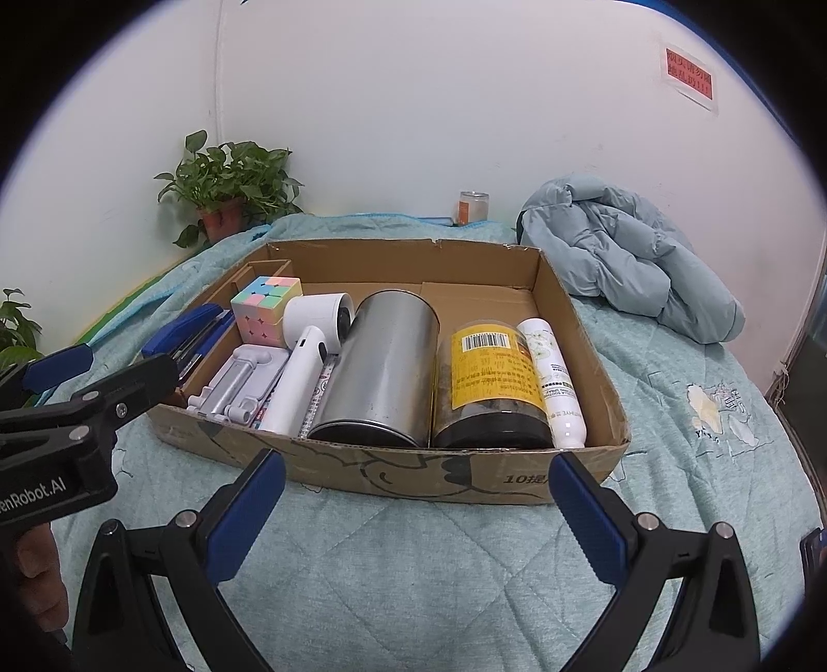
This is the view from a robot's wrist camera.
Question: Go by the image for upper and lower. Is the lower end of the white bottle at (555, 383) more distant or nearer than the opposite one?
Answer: nearer

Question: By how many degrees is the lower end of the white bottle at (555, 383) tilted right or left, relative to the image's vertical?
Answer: right by 16°

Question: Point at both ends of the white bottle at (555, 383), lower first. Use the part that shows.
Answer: (572, 451) and (534, 316)

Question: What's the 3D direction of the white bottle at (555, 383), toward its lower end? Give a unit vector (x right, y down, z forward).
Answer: x=-0.11, y=0.60, z=-0.79

